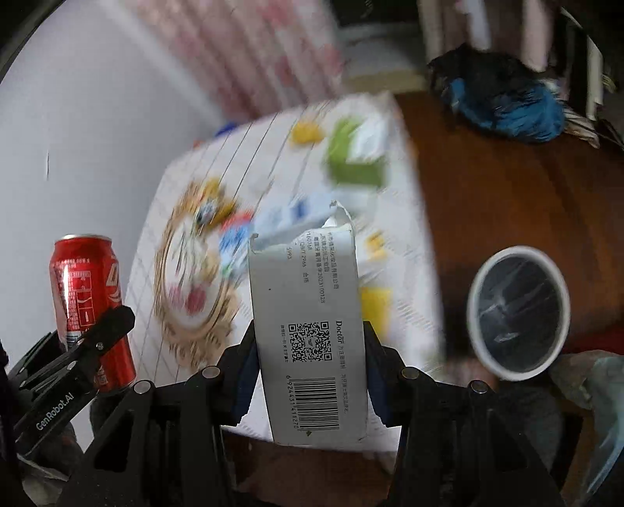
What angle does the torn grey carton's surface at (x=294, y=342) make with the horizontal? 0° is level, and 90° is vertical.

21°

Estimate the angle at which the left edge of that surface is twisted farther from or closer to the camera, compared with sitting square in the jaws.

farther from the camera by 6°

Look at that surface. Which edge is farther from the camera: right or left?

the left edge

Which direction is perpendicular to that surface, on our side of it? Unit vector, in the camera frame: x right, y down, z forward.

x=-0.09, y=-0.13, z=-0.99

